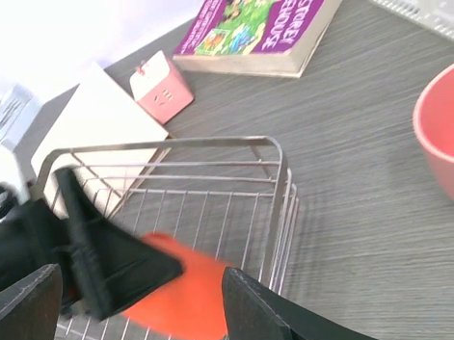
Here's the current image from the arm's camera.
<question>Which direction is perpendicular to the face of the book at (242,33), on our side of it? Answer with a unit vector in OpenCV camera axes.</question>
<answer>[-0.45, -0.54, -0.71]</answer>
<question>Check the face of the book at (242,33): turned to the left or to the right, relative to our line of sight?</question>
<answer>left</answer>
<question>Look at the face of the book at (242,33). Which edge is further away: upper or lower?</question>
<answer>upper</answer>
